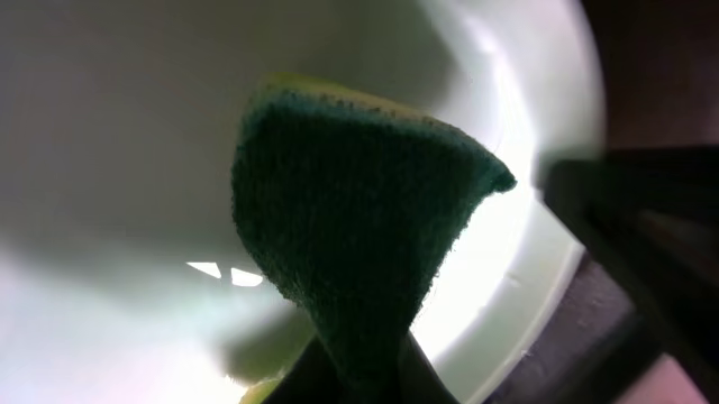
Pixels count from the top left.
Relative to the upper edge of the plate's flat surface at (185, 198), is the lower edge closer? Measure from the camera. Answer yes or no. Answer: No
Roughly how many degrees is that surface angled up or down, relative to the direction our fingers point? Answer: 1 degree down
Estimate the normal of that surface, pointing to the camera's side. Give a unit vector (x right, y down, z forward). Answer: (0.36, 0.43, -0.83)
